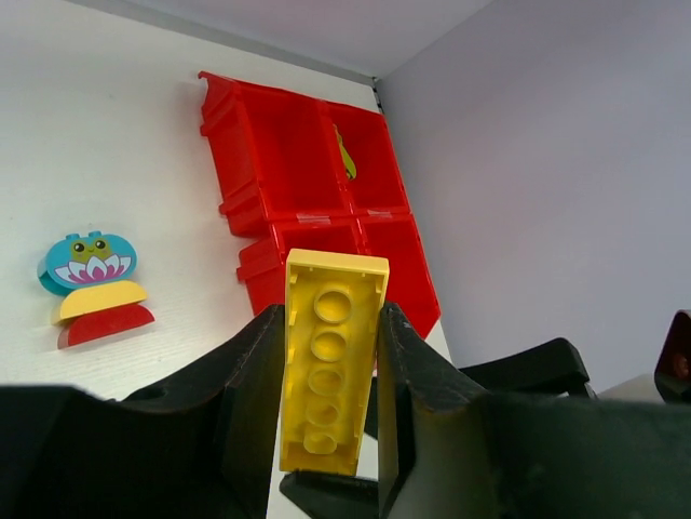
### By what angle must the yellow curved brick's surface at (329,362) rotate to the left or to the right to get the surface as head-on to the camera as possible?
turn it right by 7°

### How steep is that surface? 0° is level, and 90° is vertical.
59°

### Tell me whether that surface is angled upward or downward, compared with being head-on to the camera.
down

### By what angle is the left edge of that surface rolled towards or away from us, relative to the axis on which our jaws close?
away by 4°

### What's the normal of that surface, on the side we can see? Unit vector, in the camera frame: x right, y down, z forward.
[-0.07, 0.30, -0.95]

